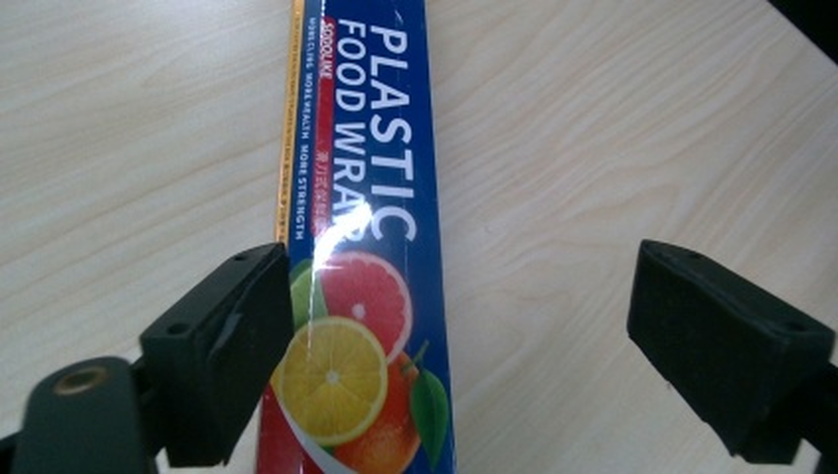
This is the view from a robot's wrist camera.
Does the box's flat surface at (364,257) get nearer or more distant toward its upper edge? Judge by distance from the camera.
more distant
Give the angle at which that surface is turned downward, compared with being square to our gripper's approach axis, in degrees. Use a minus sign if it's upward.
-38
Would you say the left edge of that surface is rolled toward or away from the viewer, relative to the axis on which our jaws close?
toward
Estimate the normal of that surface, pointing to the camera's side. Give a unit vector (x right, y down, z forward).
[0.22, -0.34, -0.91]
